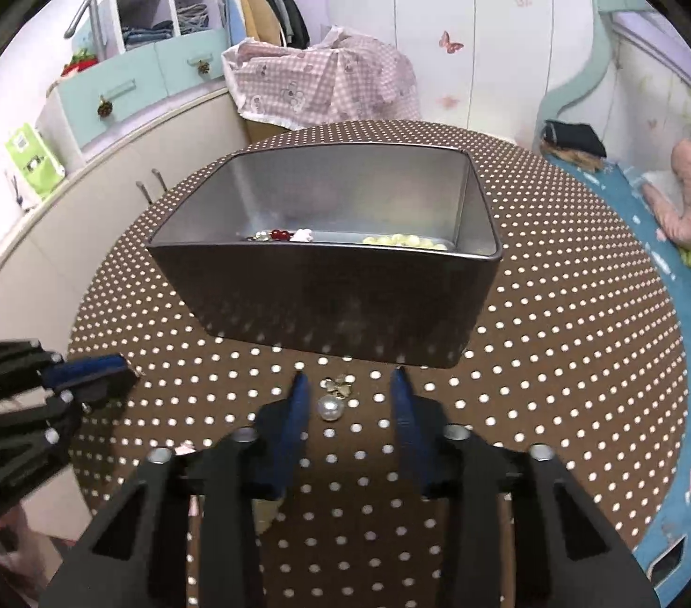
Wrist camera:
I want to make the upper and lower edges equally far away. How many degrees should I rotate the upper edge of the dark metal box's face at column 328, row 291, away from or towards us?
turn it 49° away from us
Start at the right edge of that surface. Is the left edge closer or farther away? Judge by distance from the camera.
farther away
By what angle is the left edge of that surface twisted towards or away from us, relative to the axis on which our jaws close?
11° away
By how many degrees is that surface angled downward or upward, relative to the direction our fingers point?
37° down
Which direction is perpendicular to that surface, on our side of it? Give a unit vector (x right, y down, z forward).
x=-0.19, y=0.76, z=-0.62
